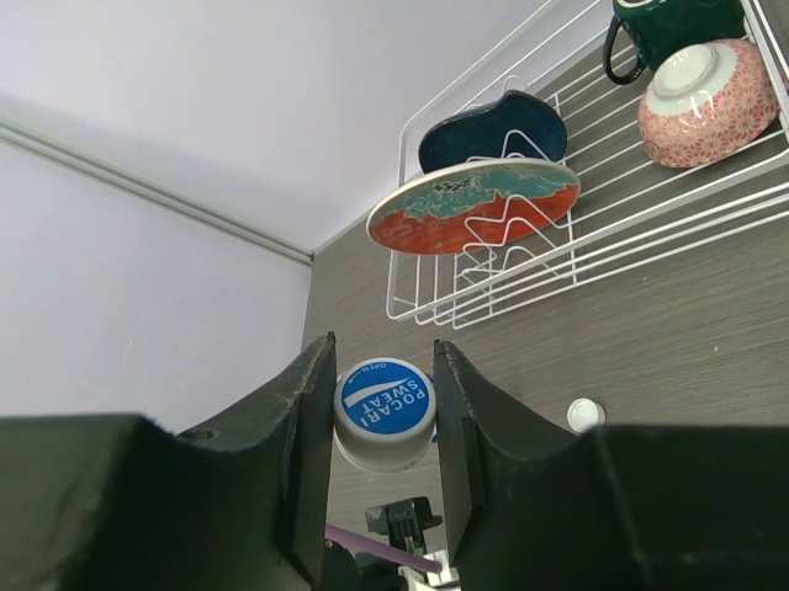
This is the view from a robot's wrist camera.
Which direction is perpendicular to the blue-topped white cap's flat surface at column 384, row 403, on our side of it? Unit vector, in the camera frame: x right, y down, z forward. x=0.10, y=-0.73, z=-0.67
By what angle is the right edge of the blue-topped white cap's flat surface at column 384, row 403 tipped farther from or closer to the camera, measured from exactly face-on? Farther from the camera by 6 degrees.
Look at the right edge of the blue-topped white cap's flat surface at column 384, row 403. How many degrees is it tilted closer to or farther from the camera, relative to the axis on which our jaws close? Farther from the camera by 5 degrees.
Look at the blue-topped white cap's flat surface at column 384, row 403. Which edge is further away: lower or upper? The upper edge.
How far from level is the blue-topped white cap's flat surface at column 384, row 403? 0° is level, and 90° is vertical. 59 degrees.
